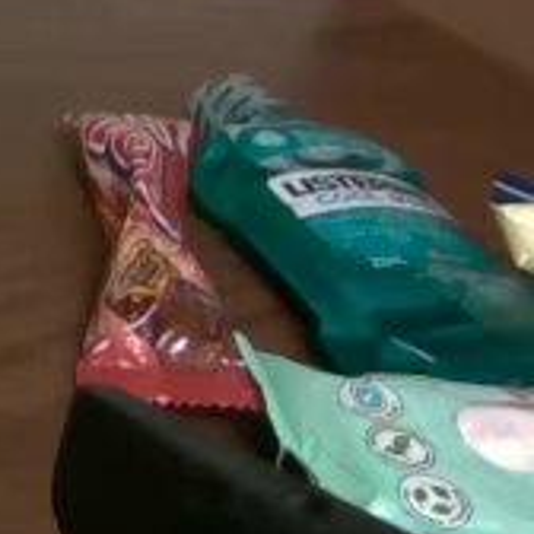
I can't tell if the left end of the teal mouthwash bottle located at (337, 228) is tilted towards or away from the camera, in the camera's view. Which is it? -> Away.
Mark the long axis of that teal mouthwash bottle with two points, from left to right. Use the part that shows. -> (196, 90) and (508, 391)
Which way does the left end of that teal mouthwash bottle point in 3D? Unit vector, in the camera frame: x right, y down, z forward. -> [-0.45, -0.63, 0.63]
